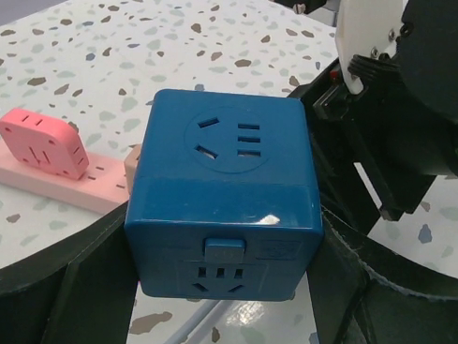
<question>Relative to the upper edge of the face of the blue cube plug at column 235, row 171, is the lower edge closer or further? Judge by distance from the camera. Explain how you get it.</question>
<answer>Normal (right, down, forward): (0.05, -0.60, -0.80)
Result: closer</answer>
